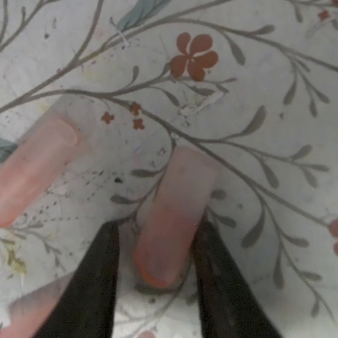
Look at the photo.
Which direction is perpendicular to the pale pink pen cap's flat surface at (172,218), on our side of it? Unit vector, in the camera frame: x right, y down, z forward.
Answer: [-0.05, 0.30, -0.95]
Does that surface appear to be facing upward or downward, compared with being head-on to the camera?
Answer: down
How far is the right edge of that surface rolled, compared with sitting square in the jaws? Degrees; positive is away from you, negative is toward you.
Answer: -5
